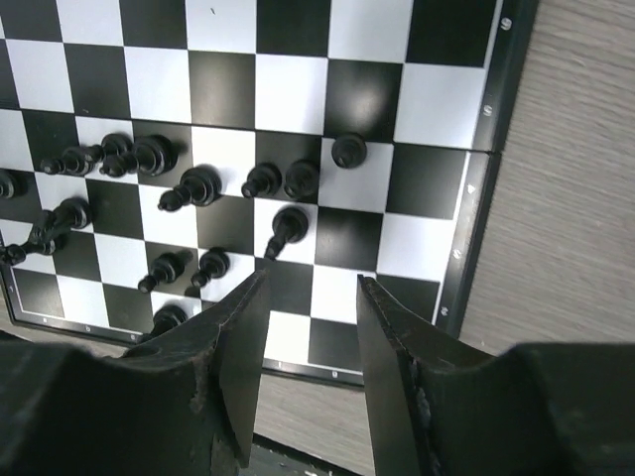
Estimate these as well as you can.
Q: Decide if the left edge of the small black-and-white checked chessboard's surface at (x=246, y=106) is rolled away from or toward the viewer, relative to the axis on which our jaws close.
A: away
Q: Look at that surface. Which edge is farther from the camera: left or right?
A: left
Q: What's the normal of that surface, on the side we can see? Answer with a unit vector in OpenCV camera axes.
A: (-0.18, 0.36, -0.91)
